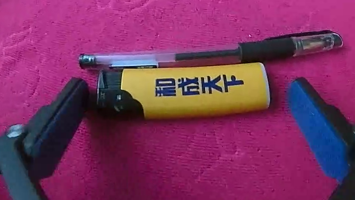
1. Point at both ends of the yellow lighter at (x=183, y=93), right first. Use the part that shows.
(x=269, y=87) and (x=96, y=91)
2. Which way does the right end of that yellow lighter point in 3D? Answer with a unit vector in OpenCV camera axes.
(1.00, -0.02, -0.02)
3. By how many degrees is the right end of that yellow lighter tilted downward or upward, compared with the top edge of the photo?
upward by 1 degree
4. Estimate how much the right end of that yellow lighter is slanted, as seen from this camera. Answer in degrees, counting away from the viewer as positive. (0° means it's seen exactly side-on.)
0
